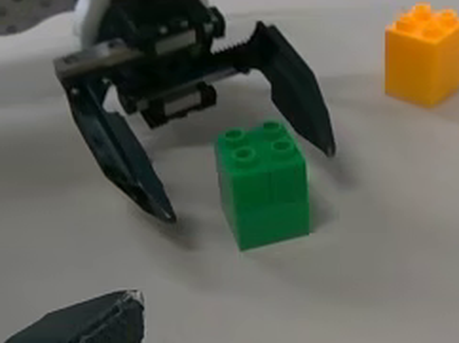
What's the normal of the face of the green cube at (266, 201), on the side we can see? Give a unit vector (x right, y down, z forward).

[0.23, 0.48, -0.85]

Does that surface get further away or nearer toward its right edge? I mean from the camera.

further away

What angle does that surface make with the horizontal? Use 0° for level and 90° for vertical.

86 degrees

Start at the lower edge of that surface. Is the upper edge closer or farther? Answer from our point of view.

closer

